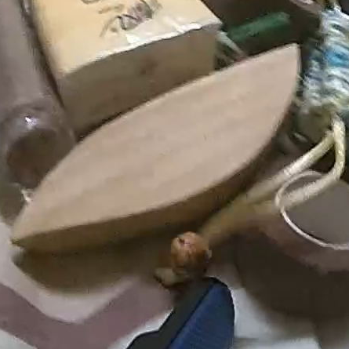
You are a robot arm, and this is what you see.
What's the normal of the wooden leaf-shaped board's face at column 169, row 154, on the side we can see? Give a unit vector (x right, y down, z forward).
(-0.08, -0.46, -0.89)
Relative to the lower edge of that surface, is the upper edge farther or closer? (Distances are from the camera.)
Farther.
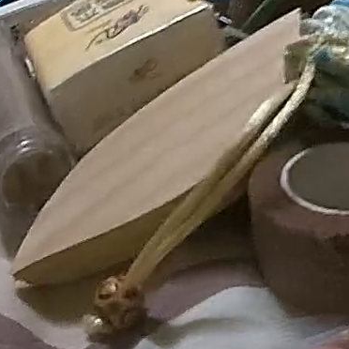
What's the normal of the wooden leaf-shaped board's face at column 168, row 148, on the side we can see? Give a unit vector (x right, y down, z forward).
(-0.38, -0.53, -0.76)
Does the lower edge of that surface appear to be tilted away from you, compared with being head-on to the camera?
Nope.
